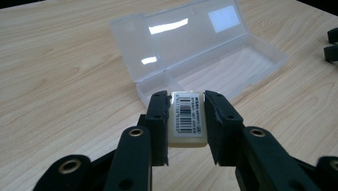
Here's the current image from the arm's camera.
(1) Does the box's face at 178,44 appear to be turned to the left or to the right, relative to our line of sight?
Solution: right
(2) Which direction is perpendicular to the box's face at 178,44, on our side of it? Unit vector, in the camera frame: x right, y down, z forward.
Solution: [0.47, -0.02, -0.88]
